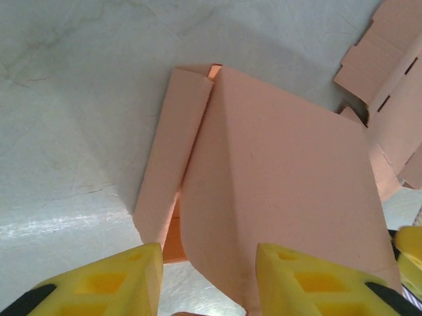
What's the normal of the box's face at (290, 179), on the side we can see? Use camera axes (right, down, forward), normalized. (0.60, -0.26, -0.75)
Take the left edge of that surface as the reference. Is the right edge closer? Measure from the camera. No.
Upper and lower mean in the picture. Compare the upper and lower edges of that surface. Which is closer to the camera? Lower.
